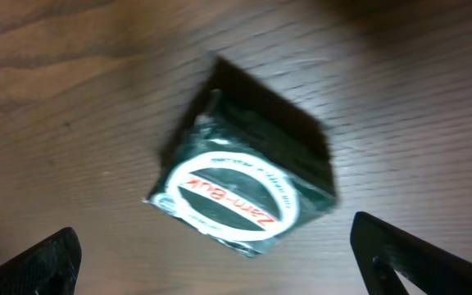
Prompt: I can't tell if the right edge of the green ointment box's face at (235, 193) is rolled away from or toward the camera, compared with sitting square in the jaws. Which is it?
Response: toward

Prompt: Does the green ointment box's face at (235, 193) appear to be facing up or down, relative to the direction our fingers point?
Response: down

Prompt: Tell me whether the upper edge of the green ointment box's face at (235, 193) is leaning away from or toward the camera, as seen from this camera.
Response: toward

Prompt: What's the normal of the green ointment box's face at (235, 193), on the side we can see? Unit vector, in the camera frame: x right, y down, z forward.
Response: [-0.13, 0.56, -0.82]

